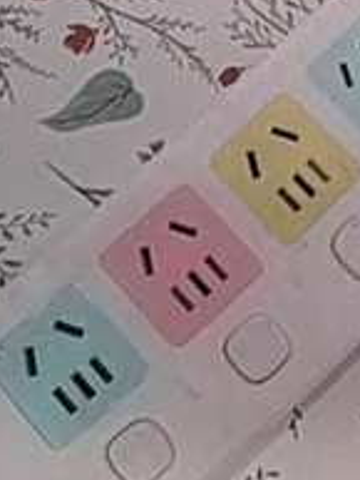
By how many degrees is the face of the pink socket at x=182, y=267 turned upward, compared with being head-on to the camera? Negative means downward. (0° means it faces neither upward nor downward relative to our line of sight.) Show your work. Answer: Normal (right, down, forward): (0.05, -0.27, -0.96)
Result: 14
